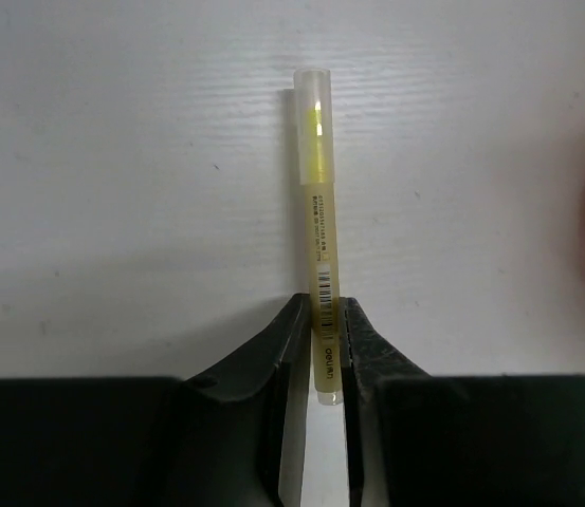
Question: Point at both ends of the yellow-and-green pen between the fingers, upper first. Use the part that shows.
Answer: (312, 68) and (329, 404)

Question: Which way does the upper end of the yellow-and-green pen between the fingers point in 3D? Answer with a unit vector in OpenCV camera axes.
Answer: [-0.06, -0.99, -0.10]

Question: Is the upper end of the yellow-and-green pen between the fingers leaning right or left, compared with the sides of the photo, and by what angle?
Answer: 3° left.

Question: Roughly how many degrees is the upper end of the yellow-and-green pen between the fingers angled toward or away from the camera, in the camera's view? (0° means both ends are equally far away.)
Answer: 5° toward.

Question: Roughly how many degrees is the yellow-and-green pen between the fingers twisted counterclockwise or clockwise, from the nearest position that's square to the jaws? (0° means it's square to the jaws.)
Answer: 3° counterclockwise.

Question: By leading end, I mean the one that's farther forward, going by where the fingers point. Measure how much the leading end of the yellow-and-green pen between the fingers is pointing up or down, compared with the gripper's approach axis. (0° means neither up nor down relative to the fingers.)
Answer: 46° up.

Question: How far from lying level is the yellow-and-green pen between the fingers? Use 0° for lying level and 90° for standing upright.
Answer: 2°.

